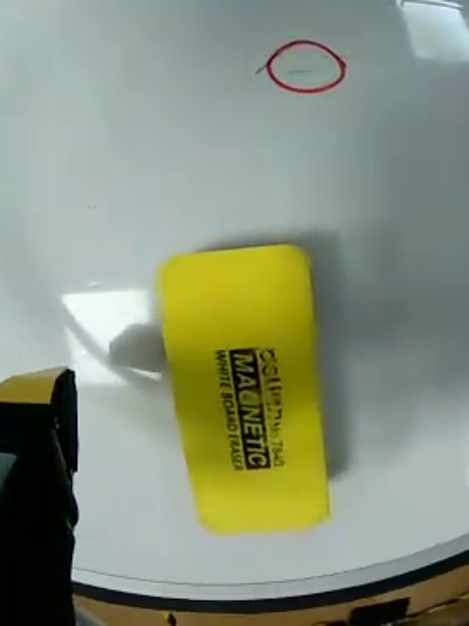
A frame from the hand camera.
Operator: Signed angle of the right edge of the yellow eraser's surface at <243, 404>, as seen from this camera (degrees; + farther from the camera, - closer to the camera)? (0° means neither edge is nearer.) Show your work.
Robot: Normal (right, down, forward): [-0.09, 0.12, -0.99]
Result: -4
